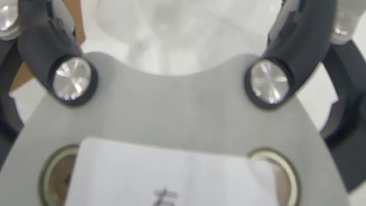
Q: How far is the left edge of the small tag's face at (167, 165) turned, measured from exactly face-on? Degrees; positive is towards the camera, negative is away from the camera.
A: 0
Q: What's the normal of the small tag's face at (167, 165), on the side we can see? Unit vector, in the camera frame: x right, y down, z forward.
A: x=0.05, y=-0.14, z=-0.99
